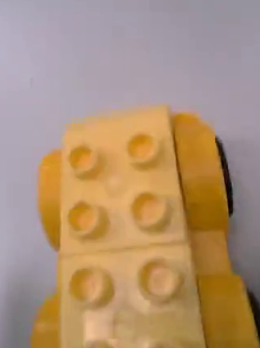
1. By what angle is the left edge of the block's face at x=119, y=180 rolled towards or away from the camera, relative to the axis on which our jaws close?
13 degrees away from the camera.
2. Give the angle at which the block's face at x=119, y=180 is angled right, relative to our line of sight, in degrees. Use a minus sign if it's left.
-15
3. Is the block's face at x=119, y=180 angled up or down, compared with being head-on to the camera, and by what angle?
22 degrees up.
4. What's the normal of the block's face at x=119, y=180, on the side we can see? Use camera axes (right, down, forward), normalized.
[-0.22, -0.38, -0.90]
